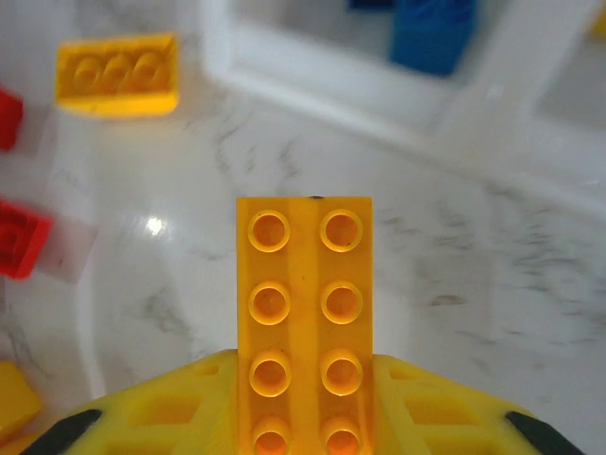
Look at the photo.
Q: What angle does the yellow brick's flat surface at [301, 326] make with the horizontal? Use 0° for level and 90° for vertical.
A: 10 degrees
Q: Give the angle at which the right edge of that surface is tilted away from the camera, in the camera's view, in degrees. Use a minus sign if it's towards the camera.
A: 1
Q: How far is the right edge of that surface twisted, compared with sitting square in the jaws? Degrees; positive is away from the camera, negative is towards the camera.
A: 2
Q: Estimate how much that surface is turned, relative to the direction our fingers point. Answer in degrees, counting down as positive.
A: -24
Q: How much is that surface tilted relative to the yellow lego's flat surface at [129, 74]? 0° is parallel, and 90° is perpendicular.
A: 11 degrees
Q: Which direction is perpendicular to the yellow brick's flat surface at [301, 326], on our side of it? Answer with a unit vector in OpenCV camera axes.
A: [0.03, 0.00, -1.00]
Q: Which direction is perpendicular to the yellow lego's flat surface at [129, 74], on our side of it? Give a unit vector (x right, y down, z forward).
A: [-0.14, -0.11, -0.98]
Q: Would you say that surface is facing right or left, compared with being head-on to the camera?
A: left
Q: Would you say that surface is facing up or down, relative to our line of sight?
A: up
